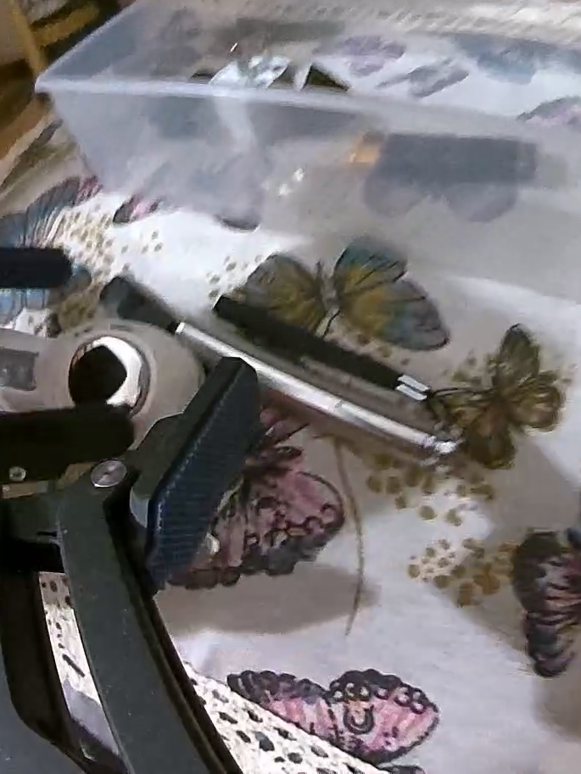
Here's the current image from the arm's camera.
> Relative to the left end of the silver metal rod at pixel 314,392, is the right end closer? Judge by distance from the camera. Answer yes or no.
yes
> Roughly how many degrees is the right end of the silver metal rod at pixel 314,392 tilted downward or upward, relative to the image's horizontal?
down by 27 degrees
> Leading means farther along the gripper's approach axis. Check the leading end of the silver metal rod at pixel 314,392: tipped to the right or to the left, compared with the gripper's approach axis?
left
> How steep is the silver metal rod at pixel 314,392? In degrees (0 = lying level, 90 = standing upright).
7 degrees
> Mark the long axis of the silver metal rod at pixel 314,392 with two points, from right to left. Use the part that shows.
454,457 and 179,318
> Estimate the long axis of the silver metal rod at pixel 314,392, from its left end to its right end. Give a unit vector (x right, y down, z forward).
[0.84, 0.43, -0.34]
